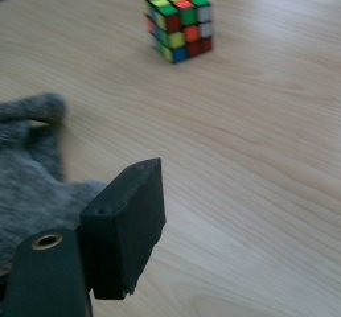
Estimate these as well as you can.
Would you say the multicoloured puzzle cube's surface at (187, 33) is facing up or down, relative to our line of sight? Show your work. Normal (right, down, forward): (0.45, 0.60, -0.66)
Result: down
